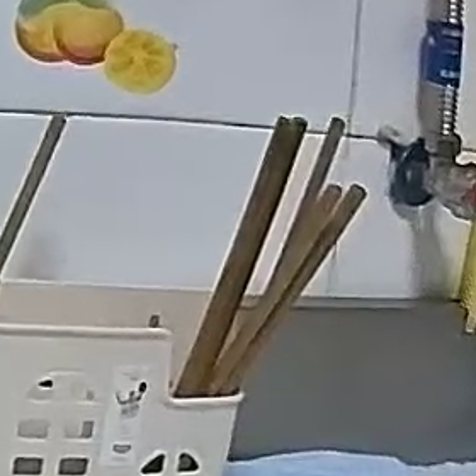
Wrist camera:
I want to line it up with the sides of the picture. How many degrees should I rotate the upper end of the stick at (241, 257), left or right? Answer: turn it 21 degrees left
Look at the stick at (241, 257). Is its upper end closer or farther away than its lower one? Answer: closer
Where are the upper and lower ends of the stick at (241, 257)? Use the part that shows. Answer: (293, 116) and (185, 397)
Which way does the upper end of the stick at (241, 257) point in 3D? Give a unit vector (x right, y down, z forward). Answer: [0.35, -0.89, -0.30]
